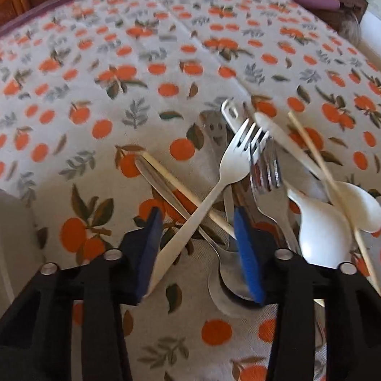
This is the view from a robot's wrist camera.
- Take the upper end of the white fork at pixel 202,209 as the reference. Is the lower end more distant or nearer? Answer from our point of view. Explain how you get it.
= Ends: lower 142,289; upper 259,126
Axis, upper to lower (right, down, forward): [-0.58, 0.79, -0.18]
Result: nearer
